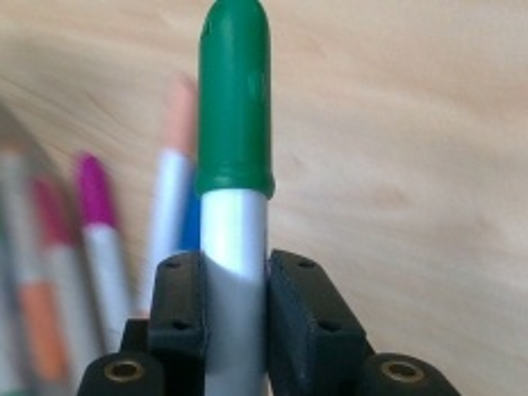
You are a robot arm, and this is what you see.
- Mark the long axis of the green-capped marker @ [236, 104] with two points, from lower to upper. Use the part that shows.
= [235, 196] and [237, 0]
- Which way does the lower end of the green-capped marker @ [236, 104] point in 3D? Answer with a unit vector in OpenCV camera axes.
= (0.00, 0.97, -0.26)
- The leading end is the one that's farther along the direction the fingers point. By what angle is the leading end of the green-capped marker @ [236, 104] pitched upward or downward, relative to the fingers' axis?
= Up by 66°
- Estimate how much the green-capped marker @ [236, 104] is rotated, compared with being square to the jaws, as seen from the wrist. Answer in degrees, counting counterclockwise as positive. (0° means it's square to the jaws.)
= -1
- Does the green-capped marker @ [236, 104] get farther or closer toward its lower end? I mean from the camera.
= Closer
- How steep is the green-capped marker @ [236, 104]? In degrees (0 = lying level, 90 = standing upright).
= 9°
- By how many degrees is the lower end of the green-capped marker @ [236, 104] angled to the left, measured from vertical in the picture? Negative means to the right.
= 1
